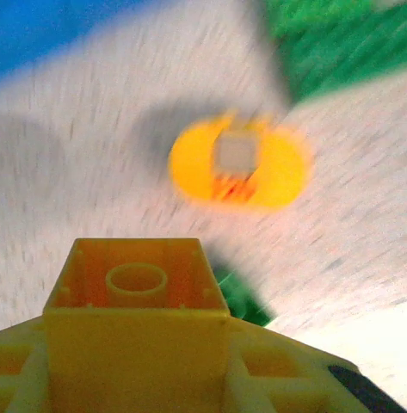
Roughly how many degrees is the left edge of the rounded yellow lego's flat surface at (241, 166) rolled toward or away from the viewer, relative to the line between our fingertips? away by 5°
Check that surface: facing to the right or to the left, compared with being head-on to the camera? right
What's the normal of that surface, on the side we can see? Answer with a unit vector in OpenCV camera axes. [0.09, 0.08, -0.99]
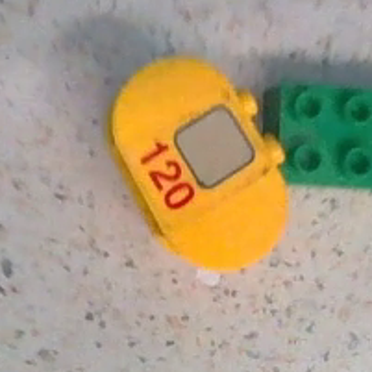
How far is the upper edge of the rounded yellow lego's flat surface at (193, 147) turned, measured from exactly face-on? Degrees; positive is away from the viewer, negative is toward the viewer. 3
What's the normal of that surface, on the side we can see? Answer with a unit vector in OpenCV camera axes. [0.17, -0.01, -0.98]
